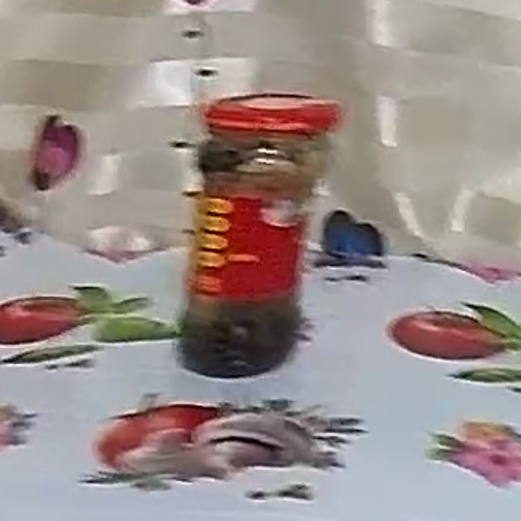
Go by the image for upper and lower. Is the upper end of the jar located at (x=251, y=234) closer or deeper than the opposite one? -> Closer
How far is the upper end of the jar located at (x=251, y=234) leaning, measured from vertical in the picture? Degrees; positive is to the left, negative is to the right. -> -9
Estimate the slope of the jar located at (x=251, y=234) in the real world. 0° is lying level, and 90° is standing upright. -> 89°
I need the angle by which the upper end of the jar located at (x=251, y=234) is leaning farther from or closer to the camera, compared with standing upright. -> 0°
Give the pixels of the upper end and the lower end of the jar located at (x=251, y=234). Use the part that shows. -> (x=278, y=94) and (x=233, y=376)
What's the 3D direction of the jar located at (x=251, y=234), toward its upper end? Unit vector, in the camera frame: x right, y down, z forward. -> [0.08, -0.94, -0.33]
